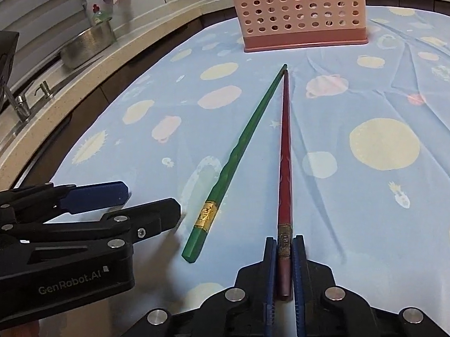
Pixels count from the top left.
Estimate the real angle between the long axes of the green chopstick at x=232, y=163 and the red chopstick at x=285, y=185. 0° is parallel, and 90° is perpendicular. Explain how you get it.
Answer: Ends: upper x=284, y=67; lower x=187, y=262
Axis, lower to upper (right, down, forward): [0.37, -0.72, 0.58]
Other ends: upper x=286, y=69; lower x=283, y=301
Other axis, lower to upper: [0.17, -0.70, 0.69]
Result: 13°
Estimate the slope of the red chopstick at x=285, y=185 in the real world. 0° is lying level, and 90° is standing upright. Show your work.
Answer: Ends: upper x=286, y=69; lower x=283, y=301
Axis, lower to upper (right, down, forward): [0.17, -0.70, 0.69]
Up: [-0.33, -0.68, -0.65]
Result: 2°
